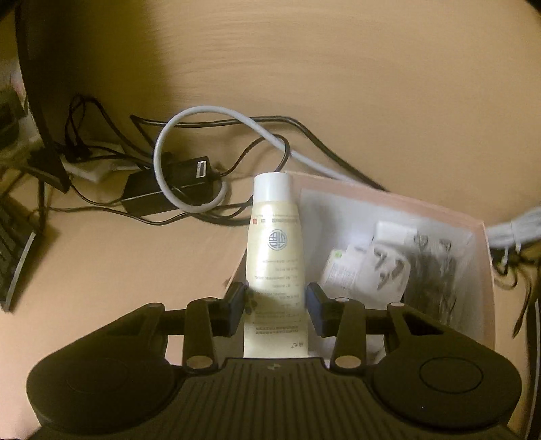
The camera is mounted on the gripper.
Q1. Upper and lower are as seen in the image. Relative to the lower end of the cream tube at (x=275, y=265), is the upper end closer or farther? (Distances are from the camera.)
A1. farther

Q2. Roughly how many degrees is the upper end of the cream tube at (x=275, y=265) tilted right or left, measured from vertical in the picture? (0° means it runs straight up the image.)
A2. left by 1°

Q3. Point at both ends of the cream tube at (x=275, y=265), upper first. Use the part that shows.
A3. (x=273, y=172) and (x=277, y=358)

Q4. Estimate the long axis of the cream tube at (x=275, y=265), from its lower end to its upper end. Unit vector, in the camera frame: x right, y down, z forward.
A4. (-0.01, -0.95, 0.32)

